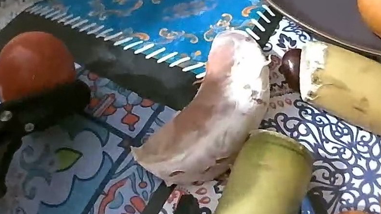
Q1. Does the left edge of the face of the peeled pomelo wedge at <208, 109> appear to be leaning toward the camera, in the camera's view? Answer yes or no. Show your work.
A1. Normal (right, down, forward): x=-0.37, y=-0.59, z=-0.72
Result: no

